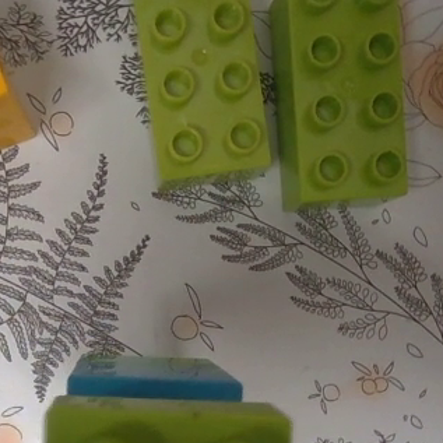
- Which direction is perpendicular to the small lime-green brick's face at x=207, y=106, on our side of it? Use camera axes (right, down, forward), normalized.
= (0.15, -0.13, -0.98)
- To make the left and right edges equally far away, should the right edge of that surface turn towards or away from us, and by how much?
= Turn it 7 deg towards us.
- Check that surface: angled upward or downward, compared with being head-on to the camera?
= Upward.
